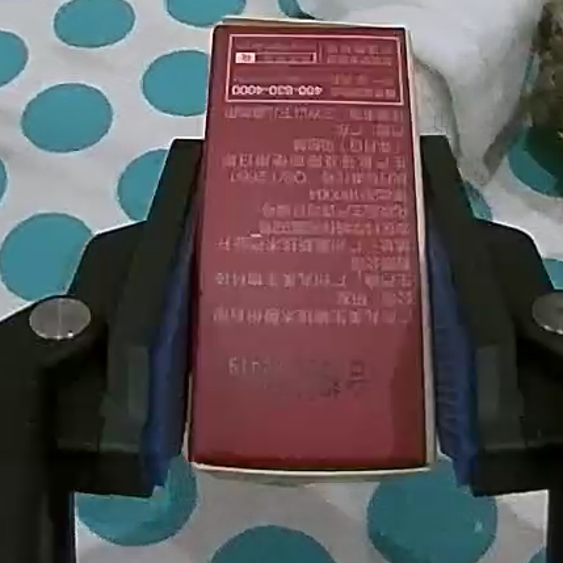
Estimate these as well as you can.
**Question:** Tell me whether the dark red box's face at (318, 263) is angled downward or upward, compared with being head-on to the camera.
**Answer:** Up.

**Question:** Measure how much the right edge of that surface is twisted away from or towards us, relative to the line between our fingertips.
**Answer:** 0°.

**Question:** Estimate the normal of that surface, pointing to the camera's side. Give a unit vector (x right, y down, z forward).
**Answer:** x=-0.02, y=-0.26, z=-0.97

